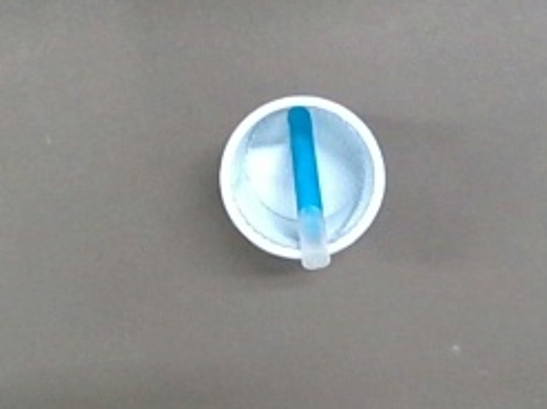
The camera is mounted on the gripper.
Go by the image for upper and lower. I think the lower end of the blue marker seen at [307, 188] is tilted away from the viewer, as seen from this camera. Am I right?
No
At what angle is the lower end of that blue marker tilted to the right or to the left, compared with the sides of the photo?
Right by 6 degrees
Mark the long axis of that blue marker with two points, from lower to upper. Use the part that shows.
[315, 269] and [299, 106]
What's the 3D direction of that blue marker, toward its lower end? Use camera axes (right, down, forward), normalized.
x=0.07, y=0.88, z=-0.47
